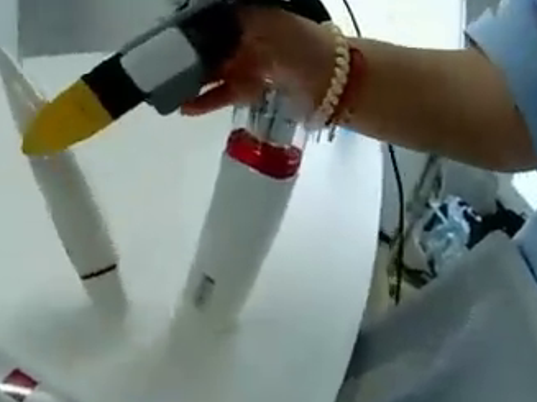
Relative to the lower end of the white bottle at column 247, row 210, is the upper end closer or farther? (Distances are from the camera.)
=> closer
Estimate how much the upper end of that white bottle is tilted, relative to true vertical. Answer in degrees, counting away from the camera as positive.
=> 5
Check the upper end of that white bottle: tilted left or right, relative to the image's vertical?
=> right
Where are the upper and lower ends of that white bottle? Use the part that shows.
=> column 279, row 94 and column 201, row 322
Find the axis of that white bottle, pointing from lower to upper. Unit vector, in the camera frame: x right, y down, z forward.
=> (0.35, -0.88, -0.33)
